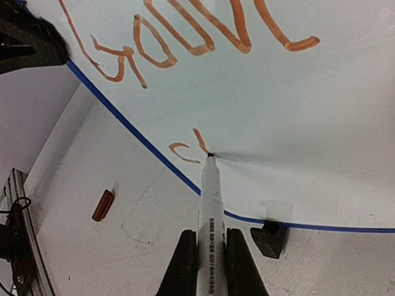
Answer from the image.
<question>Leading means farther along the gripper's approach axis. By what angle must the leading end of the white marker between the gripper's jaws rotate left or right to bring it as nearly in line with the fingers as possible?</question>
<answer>Turn it 1 deg right.</answer>
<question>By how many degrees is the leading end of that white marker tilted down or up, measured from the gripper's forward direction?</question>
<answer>6 deg down.</answer>
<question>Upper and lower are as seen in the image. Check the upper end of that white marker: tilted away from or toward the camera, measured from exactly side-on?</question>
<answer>Away.</answer>
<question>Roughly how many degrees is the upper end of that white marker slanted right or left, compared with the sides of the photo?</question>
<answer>1 deg left.</answer>
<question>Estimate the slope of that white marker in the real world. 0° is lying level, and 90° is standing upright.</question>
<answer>26 deg.</answer>
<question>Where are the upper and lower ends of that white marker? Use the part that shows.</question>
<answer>(209, 155) and (212, 295)</answer>
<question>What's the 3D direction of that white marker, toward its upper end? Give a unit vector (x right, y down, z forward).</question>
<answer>x=0.03, y=-0.51, z=0.86</answer>
